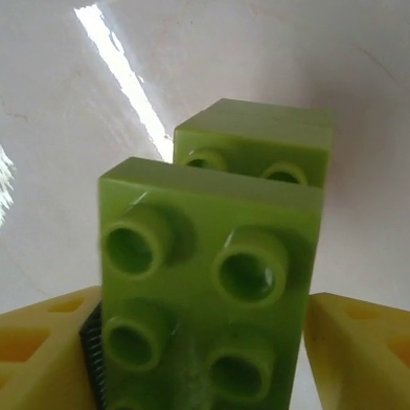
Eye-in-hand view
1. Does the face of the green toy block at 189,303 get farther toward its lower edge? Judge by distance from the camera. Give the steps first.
Normal (right, down, forward): x=-0.19, y=0.34, z=-0.92
Result: Yes
